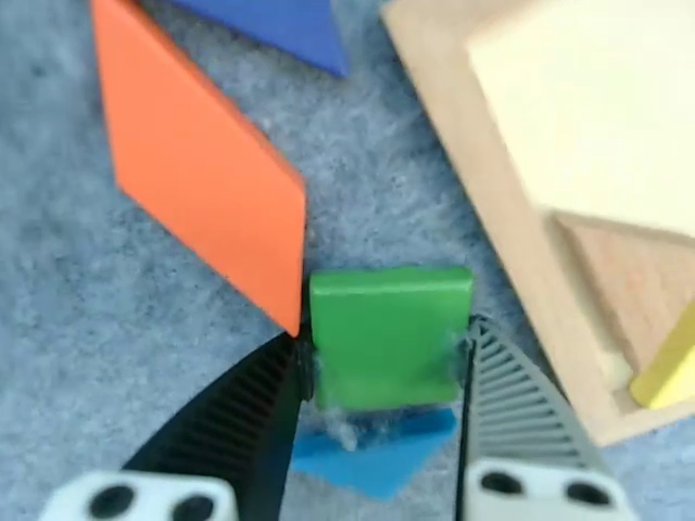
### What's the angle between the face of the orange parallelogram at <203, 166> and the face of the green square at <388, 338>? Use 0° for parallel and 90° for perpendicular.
2 deg.

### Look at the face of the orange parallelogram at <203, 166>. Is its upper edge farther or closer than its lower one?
Closer.

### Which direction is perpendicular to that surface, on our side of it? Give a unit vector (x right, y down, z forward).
x=0.00, y=0.50, z=-0.87

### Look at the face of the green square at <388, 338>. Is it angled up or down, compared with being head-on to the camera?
Down.

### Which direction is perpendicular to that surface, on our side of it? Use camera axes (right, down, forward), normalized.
x=0.03, y=0.50, z=-0.86

